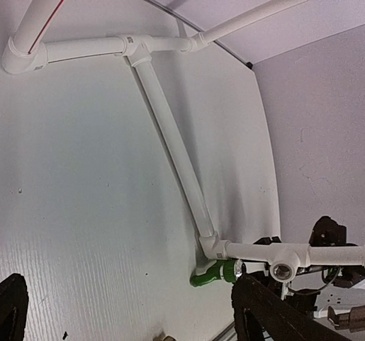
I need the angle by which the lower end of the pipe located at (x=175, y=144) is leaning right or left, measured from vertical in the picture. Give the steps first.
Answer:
Ends: lower (x=210, y=244); upper (x=134, y=46)
Result: right by 21°
